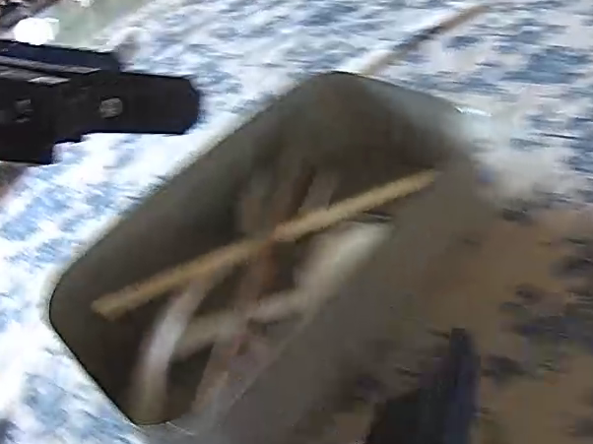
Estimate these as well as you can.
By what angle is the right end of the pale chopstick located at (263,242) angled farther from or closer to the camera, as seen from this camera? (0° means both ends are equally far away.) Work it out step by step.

Ends: right (437,174); left (94,312)
Axis, left to right (right, down, forward): x=0.89, y=-0.34, z=0.32
Result: 17 degrees farther

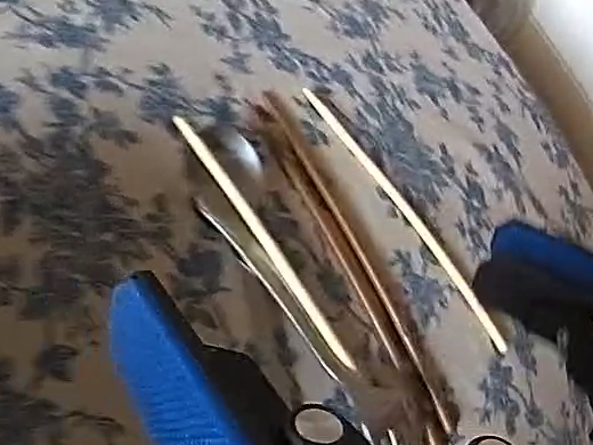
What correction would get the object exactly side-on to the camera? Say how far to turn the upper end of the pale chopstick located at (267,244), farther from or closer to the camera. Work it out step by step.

Ends: upper (174,114); lower (352,377)
Axis, lower to upper (right, down, forward): x=-0.60, y=-0.79, z=0.06
Result: Turn it 4 degrees closer to the camera

